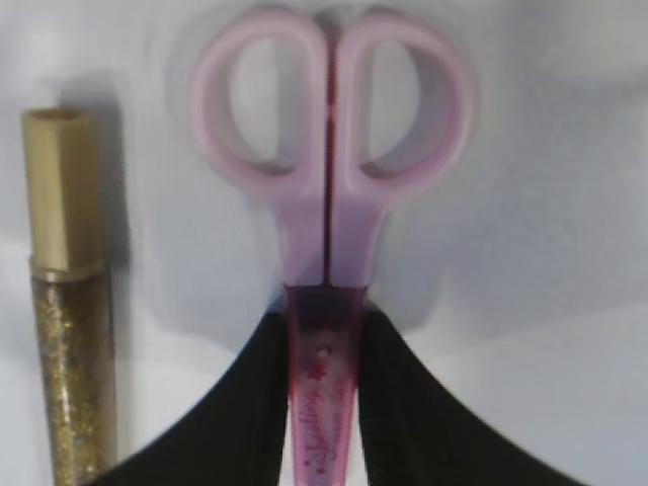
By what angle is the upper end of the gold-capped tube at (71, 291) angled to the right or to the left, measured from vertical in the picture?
4 degrees left.
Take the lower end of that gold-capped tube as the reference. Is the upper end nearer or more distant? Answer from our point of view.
Nearer.
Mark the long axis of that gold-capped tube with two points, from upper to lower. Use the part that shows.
(57, 109) and (86, 483)
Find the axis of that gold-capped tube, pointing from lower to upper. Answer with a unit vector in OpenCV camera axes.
x=0.13, y=-0.90, z=-0.42
